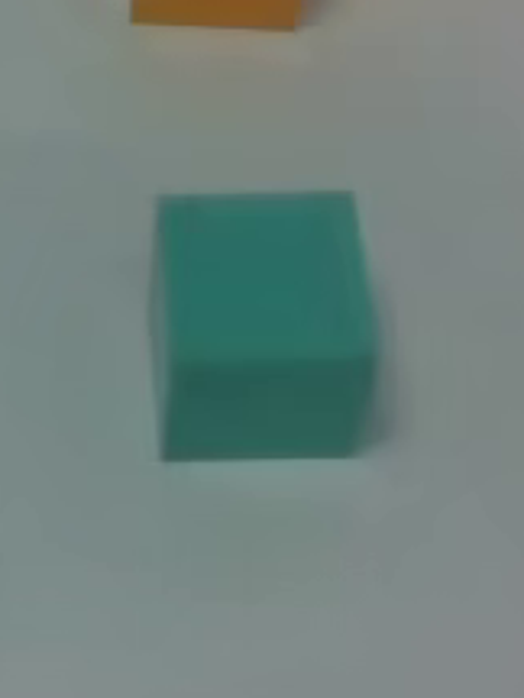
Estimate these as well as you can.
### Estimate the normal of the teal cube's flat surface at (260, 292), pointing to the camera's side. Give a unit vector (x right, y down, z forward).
[0.10, -0.56, -0.82]

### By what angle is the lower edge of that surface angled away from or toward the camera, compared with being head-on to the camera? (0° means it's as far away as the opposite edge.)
Toward the camera by 36 degrees

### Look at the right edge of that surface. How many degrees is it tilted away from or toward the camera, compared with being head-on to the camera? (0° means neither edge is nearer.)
Away from the camera by 7 degrees

